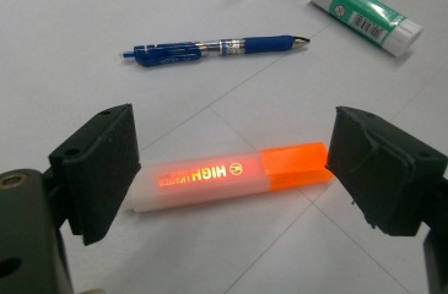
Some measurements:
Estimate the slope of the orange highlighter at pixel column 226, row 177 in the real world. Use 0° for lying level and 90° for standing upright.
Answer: 2°
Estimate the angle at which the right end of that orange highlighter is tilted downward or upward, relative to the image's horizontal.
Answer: 9° up
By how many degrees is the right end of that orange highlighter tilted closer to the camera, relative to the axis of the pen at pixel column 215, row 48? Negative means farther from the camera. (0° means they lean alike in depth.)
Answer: 1
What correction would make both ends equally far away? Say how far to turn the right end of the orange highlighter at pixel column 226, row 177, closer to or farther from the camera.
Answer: Turn it 7° closer to the camera
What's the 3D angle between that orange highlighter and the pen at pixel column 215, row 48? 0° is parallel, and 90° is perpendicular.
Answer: 1°
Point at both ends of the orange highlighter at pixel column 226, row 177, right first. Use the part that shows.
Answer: column 329, row 160 and column 125, row 193
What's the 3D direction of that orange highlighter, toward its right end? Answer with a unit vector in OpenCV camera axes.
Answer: (0.98, -0.15, 0.11)
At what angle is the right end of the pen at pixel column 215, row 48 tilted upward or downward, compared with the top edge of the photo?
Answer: 5° up
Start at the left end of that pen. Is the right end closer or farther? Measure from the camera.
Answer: Farther
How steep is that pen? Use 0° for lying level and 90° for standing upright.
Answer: 0°
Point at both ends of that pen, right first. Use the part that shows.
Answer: column 309, row 40 and column 122, row 57
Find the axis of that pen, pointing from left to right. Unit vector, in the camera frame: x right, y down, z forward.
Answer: (0.98, -0.13, 0.12)
